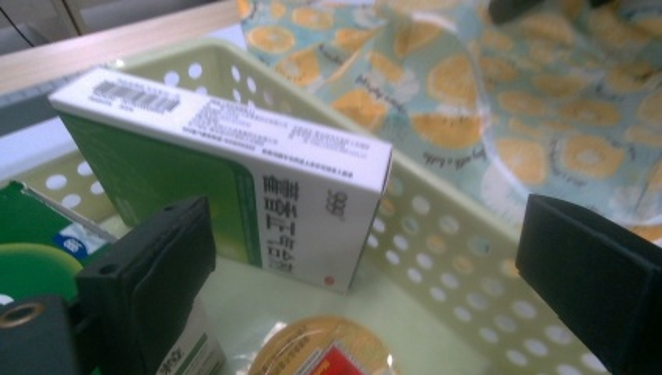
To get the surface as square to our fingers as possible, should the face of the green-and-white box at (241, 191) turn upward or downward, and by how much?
turn it upward by 29 deg
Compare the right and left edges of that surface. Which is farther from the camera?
the left edge
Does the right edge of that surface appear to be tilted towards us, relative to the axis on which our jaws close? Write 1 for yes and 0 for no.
1
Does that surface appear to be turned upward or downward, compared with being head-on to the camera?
downward
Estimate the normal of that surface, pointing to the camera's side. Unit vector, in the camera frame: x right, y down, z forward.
x=-0.26, y=0.70, z=-0.66
